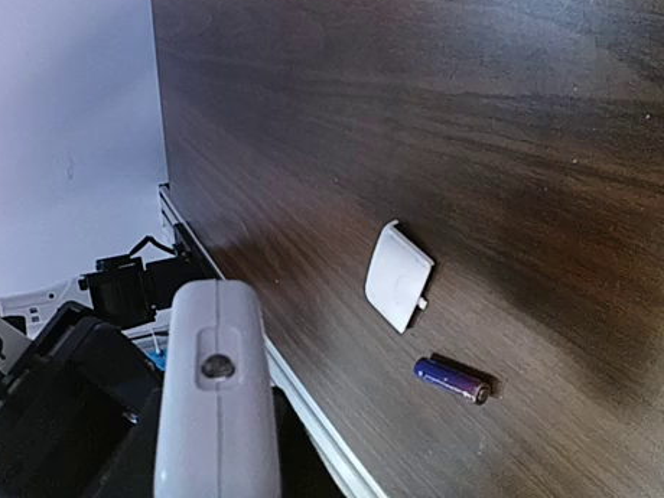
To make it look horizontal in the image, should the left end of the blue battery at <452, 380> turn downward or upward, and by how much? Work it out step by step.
Ends: left <415, 364>; right <489, 395>
Result: Turn it downward by 23 deg
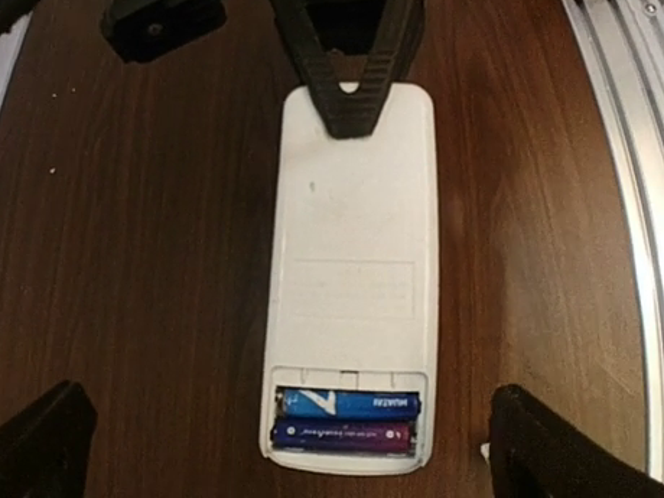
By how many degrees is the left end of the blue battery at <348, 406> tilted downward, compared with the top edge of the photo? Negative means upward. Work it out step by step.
Ends: left <277, 402>; right <420, 407>
Result: -2
